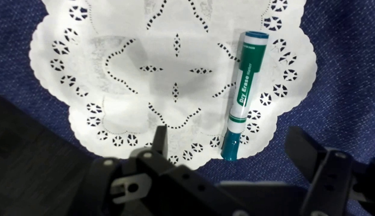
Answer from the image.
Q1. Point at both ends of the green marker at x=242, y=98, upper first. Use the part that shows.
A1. x=257, y=31 and x=227, y=160

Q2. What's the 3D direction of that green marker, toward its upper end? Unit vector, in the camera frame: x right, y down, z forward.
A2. (0.11, -0.90, -0.43)

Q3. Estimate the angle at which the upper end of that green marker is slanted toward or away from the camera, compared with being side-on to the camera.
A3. Toward by 22°.

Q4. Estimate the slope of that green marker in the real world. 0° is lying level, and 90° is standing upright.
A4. 2°.

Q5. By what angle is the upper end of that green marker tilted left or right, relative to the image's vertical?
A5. Right by 13°.

